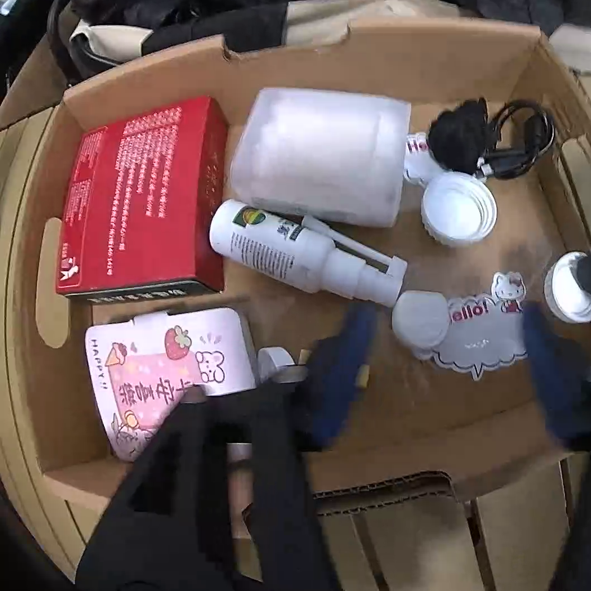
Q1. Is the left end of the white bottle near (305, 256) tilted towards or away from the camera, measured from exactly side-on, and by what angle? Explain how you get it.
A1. Ends: left (210, 225); right (402, 284)
Axis, right to left (right, down, forward): (-0.96, -0.27, 0.06)
Result: Away from the camera by 4 deg.

